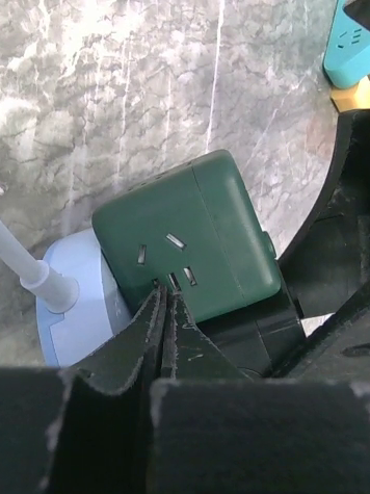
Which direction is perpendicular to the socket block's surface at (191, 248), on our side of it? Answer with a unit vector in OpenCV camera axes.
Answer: (-0.04, 0.20, -0.98)
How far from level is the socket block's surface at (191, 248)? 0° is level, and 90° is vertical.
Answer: 50 deg
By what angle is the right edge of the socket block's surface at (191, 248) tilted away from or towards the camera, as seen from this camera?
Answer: 1 deg towards
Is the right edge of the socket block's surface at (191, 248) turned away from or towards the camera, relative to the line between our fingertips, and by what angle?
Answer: 2 deg towards
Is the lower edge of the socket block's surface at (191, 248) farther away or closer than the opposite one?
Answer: farther away
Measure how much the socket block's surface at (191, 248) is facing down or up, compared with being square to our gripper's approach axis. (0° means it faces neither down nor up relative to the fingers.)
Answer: 38 deg up
